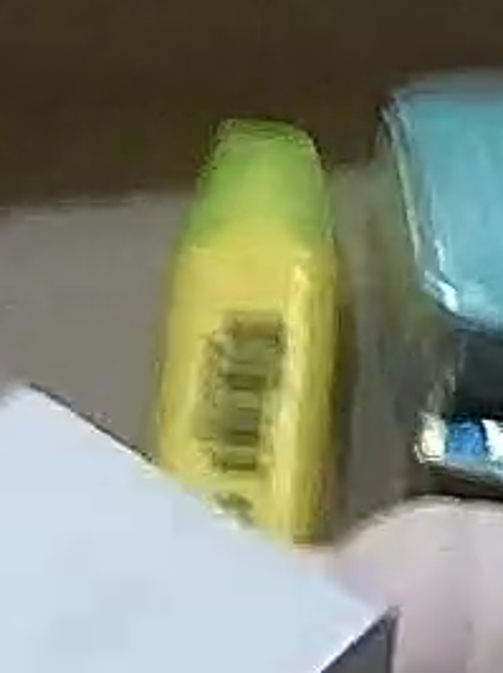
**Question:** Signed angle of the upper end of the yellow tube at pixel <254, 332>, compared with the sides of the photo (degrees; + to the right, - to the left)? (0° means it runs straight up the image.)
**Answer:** 3

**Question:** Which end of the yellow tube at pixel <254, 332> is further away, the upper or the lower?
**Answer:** Upper

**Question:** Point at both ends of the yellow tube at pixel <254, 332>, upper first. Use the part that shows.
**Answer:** <263, 120> and <243, 544>

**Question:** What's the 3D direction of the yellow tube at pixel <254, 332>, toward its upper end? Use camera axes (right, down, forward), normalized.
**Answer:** [0.03, -0.78, 0.63]

